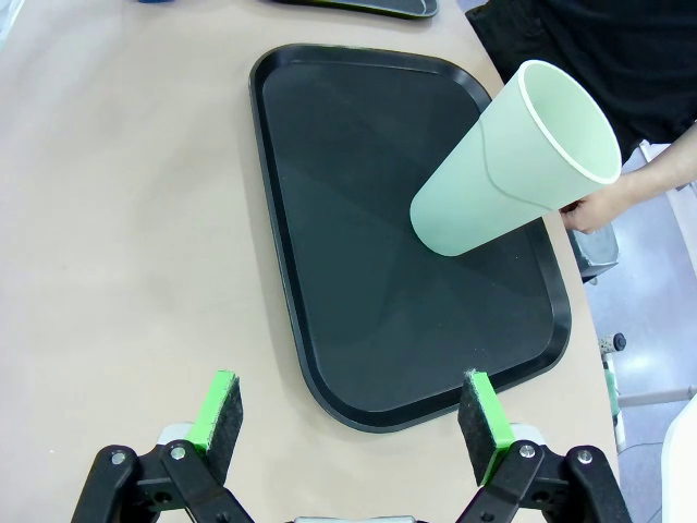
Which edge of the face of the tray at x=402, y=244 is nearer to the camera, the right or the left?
Left

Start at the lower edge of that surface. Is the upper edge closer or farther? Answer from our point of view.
Farther

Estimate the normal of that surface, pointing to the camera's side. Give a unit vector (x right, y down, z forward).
(0.31, -0.31, -0.90)

